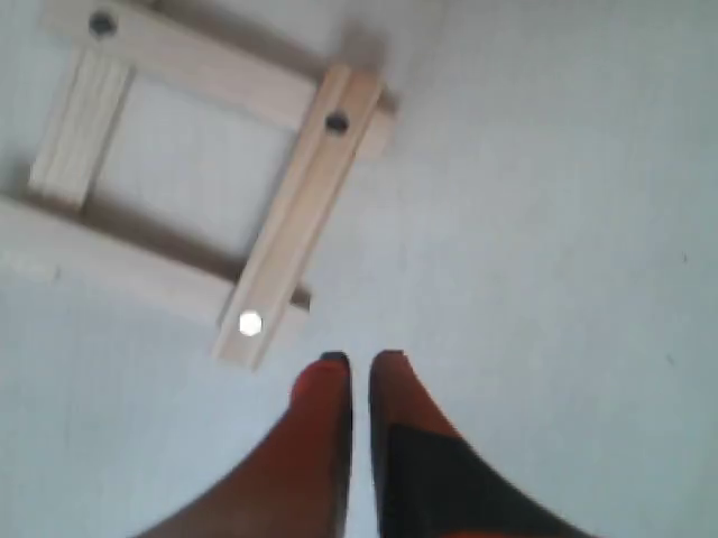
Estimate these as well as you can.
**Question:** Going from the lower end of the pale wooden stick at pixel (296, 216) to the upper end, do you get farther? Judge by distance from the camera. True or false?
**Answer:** False

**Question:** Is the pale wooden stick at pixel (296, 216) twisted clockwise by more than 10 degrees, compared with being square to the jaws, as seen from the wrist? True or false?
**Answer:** True

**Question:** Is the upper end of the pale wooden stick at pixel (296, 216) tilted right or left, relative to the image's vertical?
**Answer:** Right

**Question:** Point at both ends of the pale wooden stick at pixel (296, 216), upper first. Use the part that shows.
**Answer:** (356, 67) and (236, 363)

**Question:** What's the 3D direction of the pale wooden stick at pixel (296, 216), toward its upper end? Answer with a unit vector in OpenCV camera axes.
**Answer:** (0.39, -0.87, -0.29)

